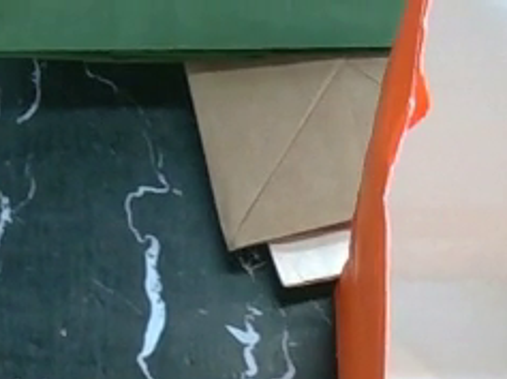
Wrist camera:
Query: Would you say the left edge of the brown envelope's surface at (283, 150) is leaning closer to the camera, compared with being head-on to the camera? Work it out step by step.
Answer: Normal (right, down, forward): [-0.20, -0.24, -0.95]
Result: No.
